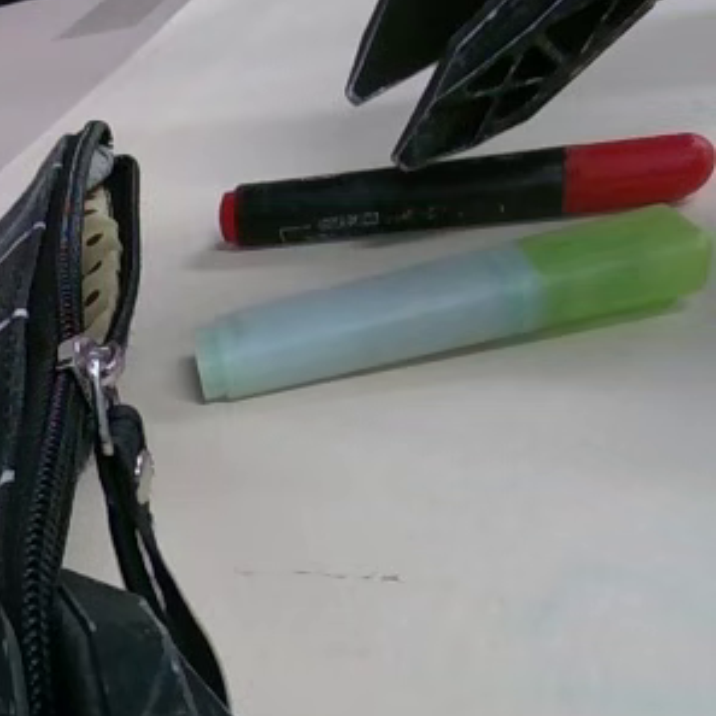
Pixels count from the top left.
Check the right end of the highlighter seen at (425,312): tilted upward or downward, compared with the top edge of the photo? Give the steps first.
Ends: right (710,242); left (198,367)
Result: up
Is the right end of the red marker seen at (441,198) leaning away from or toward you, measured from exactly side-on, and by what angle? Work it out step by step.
Ends: right (714,167); left (220,221)
Axis, left to right (right, down, forward): x=0.99, y=0.00, z=-0.12
Result: toward by 4°
